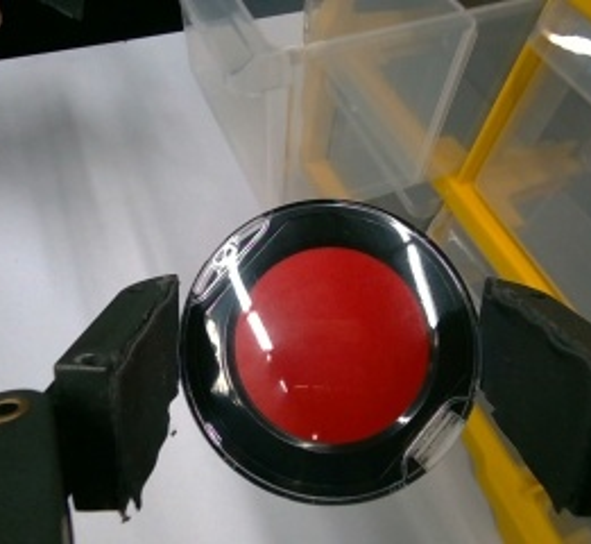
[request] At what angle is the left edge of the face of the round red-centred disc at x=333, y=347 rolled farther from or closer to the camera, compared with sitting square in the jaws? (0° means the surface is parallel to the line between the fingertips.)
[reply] 1 degree farther
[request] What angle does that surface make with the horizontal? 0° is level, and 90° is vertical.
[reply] 20 degrees
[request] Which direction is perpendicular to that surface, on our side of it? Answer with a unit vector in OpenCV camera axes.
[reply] x=0.03, y=-0.24, z=-0.97
